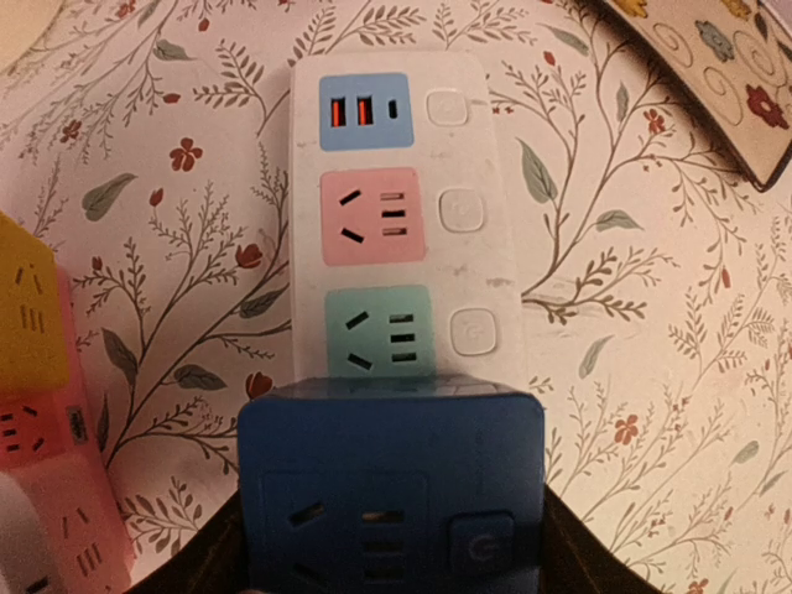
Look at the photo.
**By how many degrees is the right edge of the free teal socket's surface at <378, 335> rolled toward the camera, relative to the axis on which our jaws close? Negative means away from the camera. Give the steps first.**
Normal (right, down, forward): x=0.04, y=-0.13, z=-0.99
Line between the fingertips: x=1.00, y=0.00, z=0.00
Result: -2

